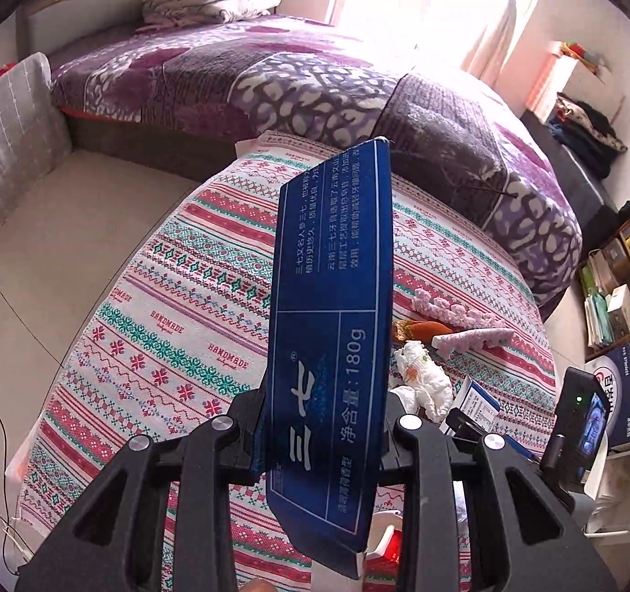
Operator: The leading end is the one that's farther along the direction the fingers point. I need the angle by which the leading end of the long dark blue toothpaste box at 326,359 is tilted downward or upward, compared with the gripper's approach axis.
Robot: 68 degrees upward
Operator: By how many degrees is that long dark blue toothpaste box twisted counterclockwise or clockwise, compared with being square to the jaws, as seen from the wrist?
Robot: 1 degree clockwise
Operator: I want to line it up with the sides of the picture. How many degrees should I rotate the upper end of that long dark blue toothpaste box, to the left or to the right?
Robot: Turn it 2 degrees to the left
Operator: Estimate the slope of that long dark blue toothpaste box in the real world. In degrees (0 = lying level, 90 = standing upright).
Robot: 20 degrees
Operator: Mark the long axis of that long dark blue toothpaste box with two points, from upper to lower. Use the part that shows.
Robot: 330,135 and 317,577
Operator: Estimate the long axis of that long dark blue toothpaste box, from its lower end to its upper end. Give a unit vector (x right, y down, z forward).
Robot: x=0.03, y=-0.99, z=0.13
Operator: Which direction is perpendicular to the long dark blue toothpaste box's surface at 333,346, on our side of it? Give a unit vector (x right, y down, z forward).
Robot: x=-0.65, y=-0.12, z=-0.75
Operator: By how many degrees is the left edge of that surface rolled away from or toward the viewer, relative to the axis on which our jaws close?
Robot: 41 degrees away from the viewer
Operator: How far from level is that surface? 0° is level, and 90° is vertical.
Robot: 54 degrees
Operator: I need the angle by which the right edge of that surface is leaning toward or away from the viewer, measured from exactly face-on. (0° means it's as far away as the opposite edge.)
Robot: 37 degrees toward the viewer
